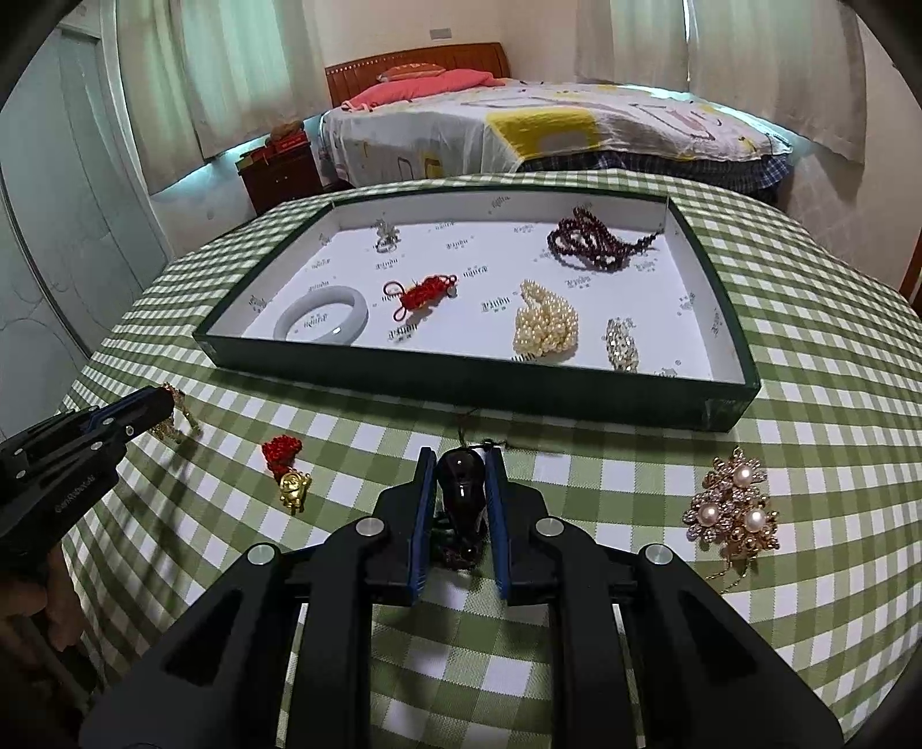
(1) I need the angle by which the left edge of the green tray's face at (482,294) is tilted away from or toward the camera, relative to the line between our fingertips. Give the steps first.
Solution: Normal (right, down, forward): x=-0.14, y=-0.66, z=-0.74
Line between the fingertips: x=1.00, y=0.00, z=0.00
Result: 8° away.
